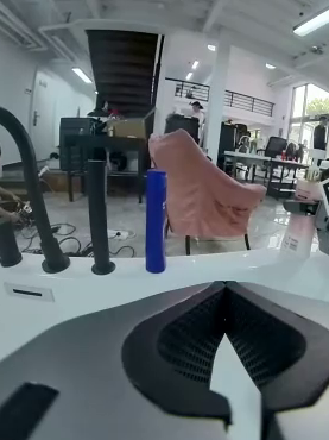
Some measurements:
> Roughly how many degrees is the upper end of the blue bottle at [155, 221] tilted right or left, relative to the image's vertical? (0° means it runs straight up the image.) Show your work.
Ends: upper [157, 170]; lower [156, 273]
Result: 1° right
